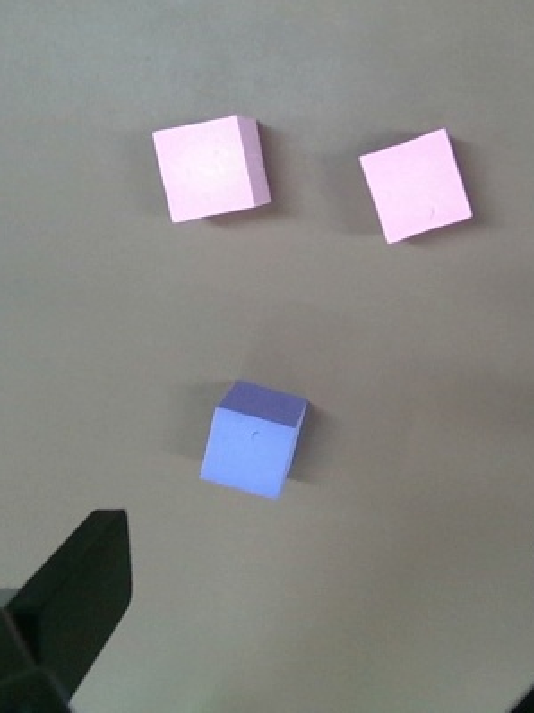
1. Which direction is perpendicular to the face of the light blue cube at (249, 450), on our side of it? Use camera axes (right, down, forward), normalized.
[-0.18, 0.25, -0.95]
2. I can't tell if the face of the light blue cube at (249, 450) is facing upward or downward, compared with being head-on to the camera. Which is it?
Down.
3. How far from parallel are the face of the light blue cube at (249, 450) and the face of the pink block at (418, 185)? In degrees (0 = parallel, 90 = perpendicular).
1°.
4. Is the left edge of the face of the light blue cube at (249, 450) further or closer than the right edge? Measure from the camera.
Further.
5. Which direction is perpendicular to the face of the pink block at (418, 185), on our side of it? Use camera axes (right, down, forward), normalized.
[-0.20, 0.25, -0.95]
